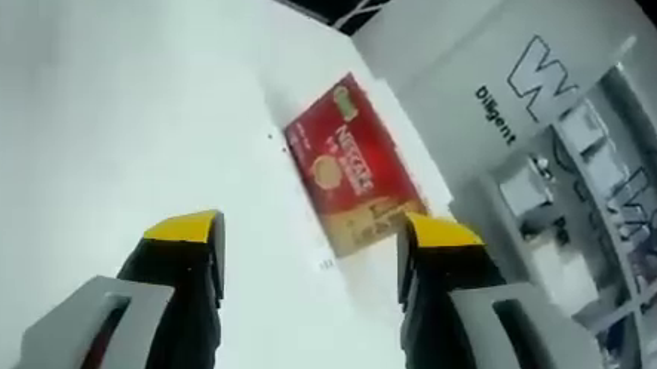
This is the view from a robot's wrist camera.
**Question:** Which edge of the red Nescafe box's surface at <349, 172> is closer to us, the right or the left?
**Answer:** The right edge.

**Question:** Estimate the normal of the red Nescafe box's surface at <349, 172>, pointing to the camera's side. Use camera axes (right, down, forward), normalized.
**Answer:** (-0.61, 0.10, -0.78)

